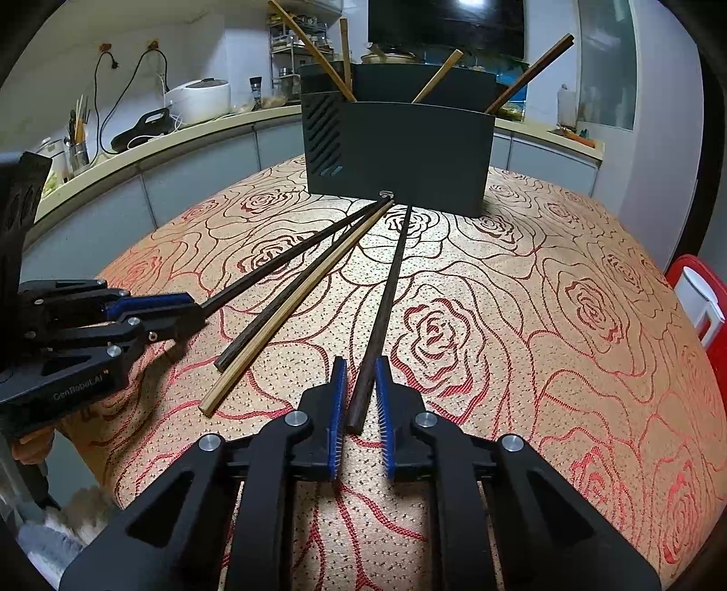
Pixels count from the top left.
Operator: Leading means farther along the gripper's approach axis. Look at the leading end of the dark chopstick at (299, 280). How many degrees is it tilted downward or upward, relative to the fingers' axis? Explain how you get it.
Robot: Ends: right (388, 196); left (216, 368)
Axis, left to right (right, down, forward): [0.39, -0.58, 0.72]
Fingers: [-0.01, -0.25, 0.97]
Result: Up by 25 deg
